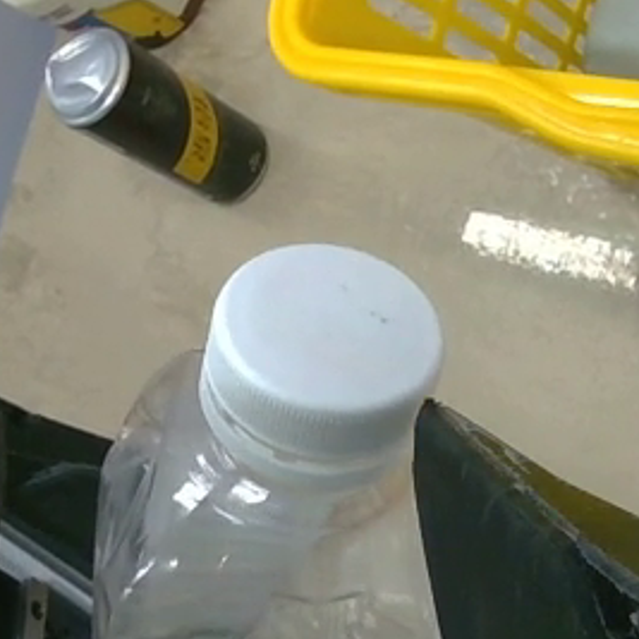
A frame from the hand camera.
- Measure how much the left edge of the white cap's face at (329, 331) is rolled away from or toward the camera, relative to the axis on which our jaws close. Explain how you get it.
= Normal (right, down, forward): x=0.19, y=-0.64, z=-0.74
Line between the fingertips: x=0.99, y=0.00, z=0.11
Result: toward the camera by 6 deg
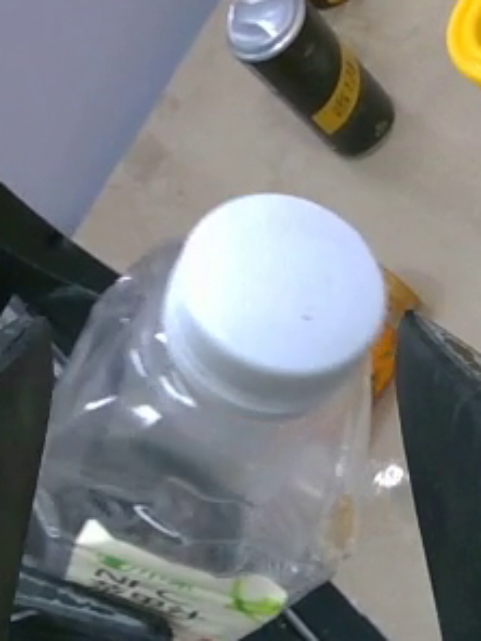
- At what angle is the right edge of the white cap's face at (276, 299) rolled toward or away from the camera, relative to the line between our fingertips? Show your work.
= Normal (right, down, forward): x=0.14, y=-0.42, z=-0.89
Line between the fingertips: x=1.00, y=0.00, z=0.01
Result: away from the camera by 7 deg
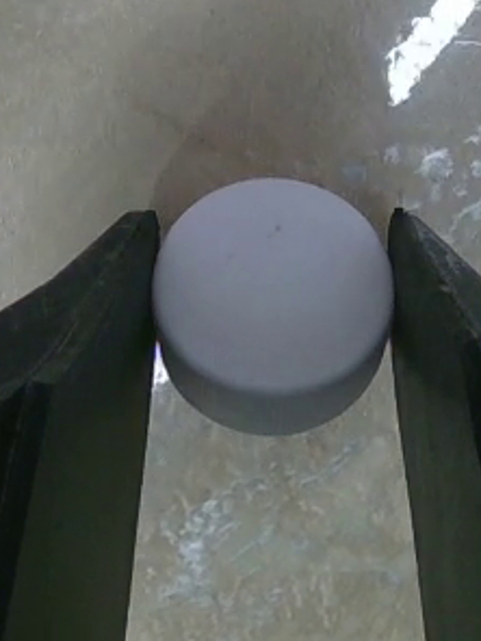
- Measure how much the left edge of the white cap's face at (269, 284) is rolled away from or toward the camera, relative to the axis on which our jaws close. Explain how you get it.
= Normal (right, down, forward): x=-0.01, y=-0.39, z=-0.92
Line between the fingertips: x=1.00, y=0.01, z=-0.05
Result: toward the camera by 2 deg
